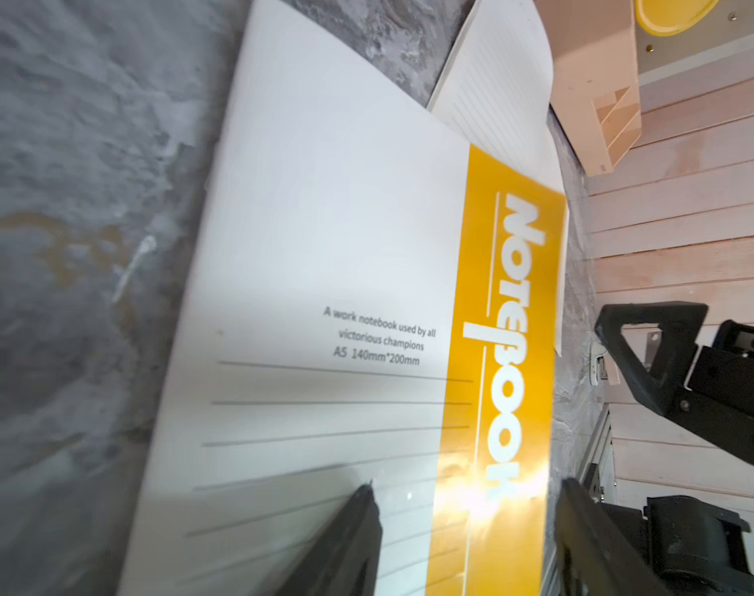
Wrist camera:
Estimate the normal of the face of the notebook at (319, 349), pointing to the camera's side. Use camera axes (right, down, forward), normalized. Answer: [0.49, -0.09, -0.87]
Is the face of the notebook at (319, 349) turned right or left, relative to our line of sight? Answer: Right.
